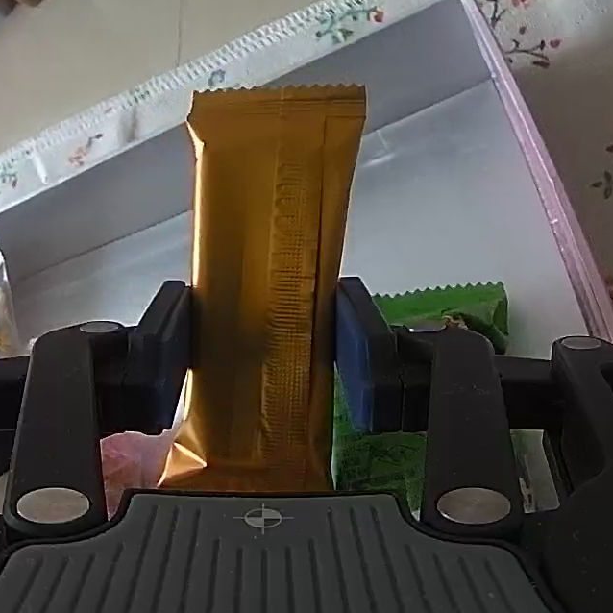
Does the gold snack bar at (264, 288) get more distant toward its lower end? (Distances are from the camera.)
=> Yes
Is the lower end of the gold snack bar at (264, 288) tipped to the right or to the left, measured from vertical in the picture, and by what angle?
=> 2° to the left
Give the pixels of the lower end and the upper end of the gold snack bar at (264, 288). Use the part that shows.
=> (257, 496) and (271, 79)
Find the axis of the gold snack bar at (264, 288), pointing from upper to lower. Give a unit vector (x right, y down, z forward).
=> x=-0.04, y=0.97, z=0.24
